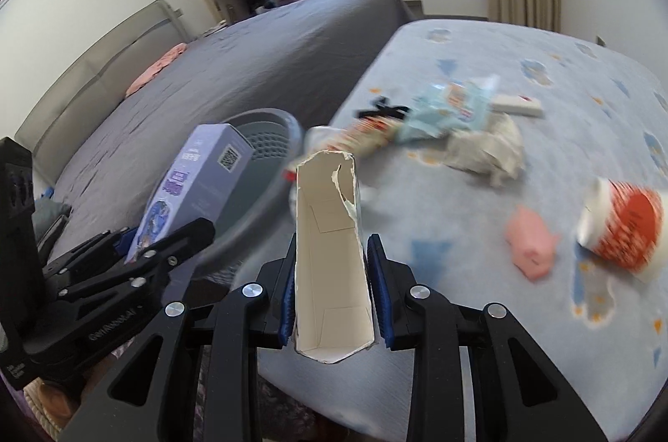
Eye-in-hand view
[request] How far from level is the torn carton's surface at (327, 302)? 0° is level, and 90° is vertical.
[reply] 13 degrees
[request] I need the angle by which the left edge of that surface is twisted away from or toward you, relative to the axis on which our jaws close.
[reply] away by 4 degrees
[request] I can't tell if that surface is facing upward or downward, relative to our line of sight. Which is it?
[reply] up
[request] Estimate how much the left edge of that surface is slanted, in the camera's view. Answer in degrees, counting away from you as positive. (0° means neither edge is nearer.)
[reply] 5
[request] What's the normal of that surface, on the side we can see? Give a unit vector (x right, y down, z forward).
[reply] [-0.07, -0.45, -0.89]
